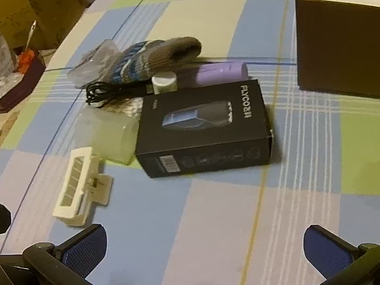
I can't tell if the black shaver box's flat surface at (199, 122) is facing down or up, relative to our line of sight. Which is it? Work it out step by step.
Normal (right, down, forward): (-0.25, -0.56, -0.79)
Result: Up.
